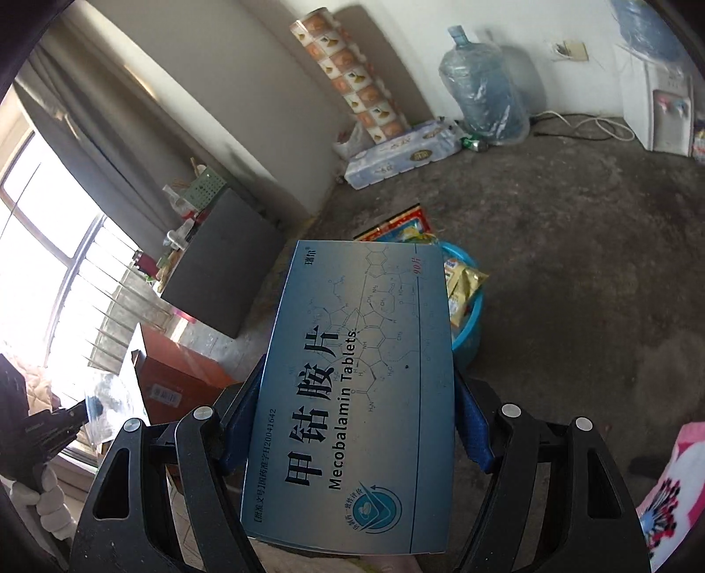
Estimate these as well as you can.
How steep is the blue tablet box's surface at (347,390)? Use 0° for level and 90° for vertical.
29°
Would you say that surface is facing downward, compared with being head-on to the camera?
No
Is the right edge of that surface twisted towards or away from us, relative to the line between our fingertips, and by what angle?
3° towards
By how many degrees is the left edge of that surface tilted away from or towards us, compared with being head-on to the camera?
5° away
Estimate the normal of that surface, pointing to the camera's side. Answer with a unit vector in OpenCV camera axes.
(-0.07, -0.56, -0.83)
